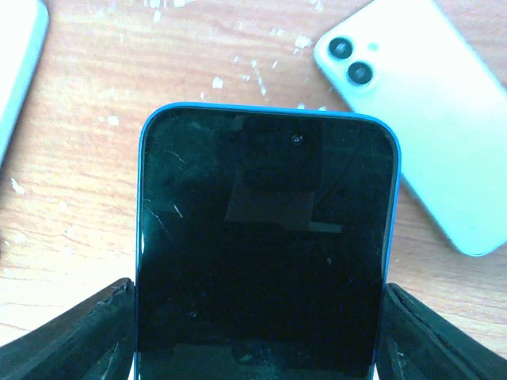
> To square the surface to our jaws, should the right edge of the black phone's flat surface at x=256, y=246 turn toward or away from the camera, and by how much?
turn it 1° away from the camera
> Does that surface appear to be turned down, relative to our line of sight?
yes
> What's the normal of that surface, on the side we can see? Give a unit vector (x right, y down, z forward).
(-0.04, 0.07, -1.00)
